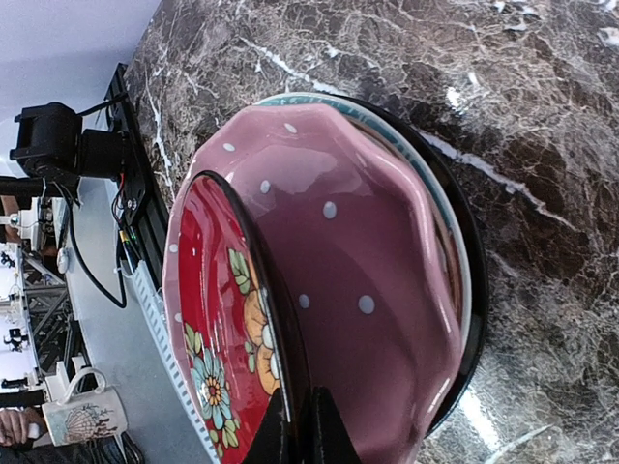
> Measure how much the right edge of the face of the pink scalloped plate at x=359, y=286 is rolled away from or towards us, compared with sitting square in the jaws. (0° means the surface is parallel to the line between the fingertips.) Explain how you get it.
Normal (right, down, forward): (-0.70, -0.05, -0.71)
Line between the fingertips: (1.00, -0.01, 0.02)
Result: towards by 46 deg
